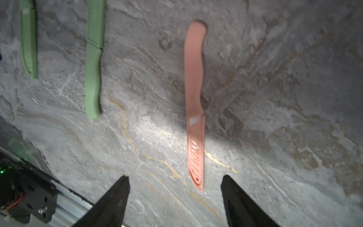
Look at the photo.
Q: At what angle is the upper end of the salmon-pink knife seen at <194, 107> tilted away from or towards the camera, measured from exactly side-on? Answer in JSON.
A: {"direction": "towards", "degrees": 10}
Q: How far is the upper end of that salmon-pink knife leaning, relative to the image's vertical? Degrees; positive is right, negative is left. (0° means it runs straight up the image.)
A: -1
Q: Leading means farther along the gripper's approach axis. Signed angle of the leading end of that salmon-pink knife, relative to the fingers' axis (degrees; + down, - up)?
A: -72
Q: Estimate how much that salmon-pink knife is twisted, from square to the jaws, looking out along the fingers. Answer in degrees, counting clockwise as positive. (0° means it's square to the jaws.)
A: -3
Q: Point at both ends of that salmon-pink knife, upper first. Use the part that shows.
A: <192, 21> and <195, 191>
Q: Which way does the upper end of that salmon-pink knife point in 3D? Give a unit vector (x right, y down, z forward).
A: x=-0.03, y=-0.99, z=-0.16
